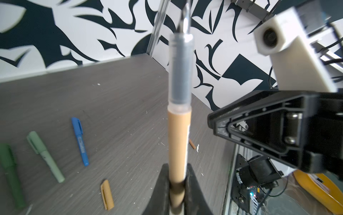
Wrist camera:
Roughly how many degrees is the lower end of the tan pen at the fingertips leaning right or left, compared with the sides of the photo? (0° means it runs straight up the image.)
left by 2°

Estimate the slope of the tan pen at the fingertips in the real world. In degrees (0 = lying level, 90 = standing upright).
59°

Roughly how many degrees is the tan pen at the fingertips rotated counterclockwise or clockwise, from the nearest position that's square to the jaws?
clockwise by 2°

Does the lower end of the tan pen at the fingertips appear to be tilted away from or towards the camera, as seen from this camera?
away

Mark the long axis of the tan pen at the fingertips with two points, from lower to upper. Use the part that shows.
(175, 210) and (184, 0)

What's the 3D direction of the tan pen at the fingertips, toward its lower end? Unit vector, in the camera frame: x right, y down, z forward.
(-0.01, 0.91, 0.42)

